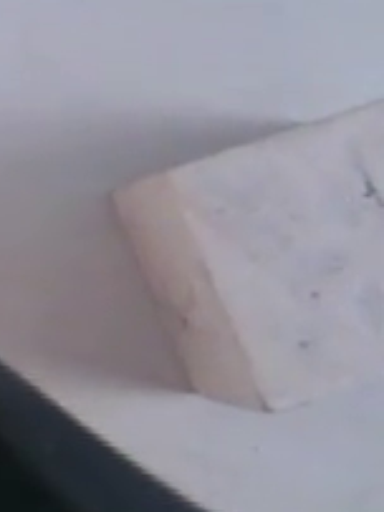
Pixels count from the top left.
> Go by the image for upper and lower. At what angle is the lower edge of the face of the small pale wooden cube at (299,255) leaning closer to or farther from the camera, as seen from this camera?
2 degrees closer
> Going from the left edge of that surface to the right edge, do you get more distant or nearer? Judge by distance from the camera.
more distant
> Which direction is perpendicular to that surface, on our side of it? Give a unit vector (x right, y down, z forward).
x=0.24, y=-0.02, z=-0.97
